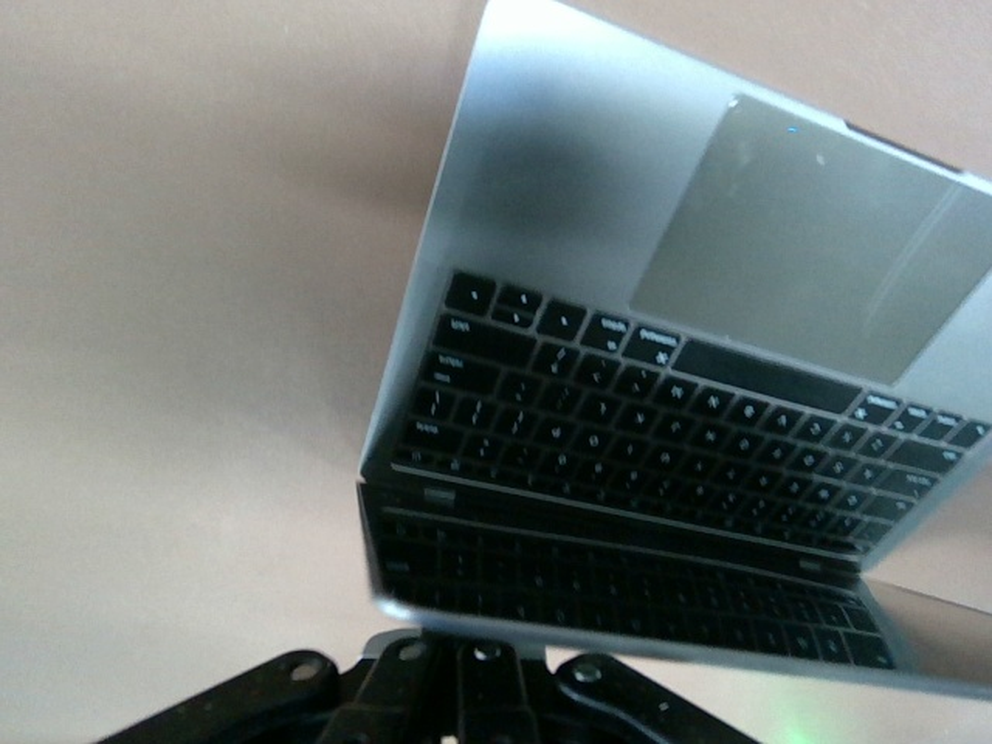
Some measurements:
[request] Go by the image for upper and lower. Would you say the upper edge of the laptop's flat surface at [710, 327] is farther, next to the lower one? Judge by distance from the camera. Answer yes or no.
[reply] No
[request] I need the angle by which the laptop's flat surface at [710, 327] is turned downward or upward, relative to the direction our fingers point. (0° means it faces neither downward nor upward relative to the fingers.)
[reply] 30 degrees down
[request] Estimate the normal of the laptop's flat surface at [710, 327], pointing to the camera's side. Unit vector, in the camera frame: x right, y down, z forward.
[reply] (0.05, 0.56, -0.82)
